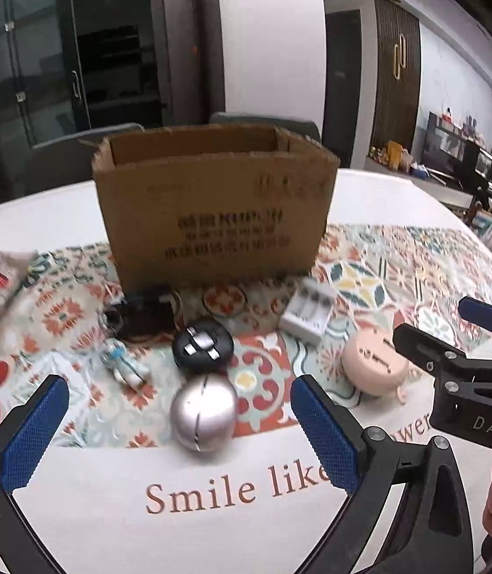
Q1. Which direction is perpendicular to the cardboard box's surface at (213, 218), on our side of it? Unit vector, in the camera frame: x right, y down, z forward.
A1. [0.29, 0.70, -0.65]

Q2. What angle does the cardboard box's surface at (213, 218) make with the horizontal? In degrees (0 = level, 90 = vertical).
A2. 89 degrees

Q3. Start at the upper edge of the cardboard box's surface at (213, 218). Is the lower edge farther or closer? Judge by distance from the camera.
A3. farther

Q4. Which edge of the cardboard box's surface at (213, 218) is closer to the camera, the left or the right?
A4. left

